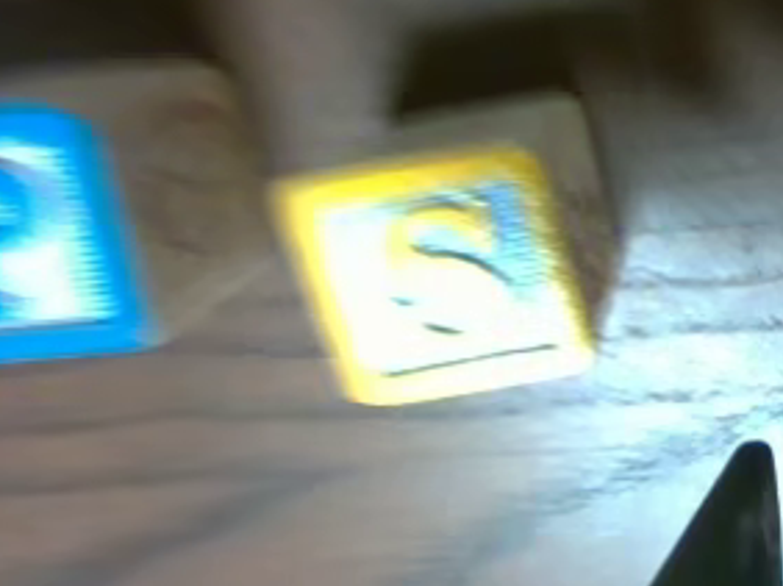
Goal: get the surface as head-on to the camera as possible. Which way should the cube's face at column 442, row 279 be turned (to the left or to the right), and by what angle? Turn it 14 degrees right.
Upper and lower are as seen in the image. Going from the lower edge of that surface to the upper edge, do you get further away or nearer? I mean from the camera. Nearer.
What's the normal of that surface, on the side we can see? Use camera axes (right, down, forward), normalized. x=-0.27, y=0.38, z=-0.88
